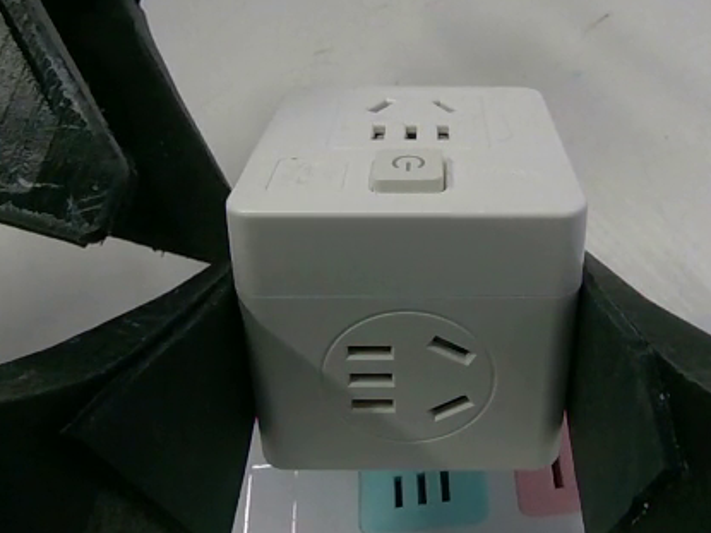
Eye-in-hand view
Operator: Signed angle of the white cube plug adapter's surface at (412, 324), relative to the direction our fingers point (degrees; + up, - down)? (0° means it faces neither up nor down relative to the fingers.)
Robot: 26
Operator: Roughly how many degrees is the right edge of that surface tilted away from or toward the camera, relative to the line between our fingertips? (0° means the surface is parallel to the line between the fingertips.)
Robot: 0 degrees
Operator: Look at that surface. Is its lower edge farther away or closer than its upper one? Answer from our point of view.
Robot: Farther away
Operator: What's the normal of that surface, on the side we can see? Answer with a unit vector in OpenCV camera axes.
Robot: x=-0.11, y=0.52, z=-0.84
